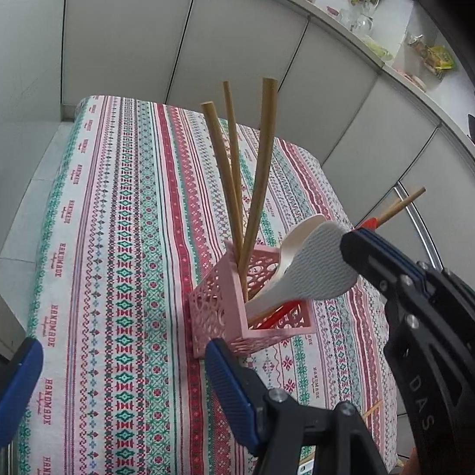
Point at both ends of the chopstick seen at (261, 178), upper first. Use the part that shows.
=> (270, 78) and (239, 277)
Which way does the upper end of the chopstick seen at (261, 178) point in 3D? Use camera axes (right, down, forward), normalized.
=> (0.18, -0.81, -0.55)
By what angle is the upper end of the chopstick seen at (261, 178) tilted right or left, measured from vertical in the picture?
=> Right by 9°
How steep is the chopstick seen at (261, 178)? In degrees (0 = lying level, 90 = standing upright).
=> 67°
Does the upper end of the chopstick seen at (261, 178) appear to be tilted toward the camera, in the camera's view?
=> Yes
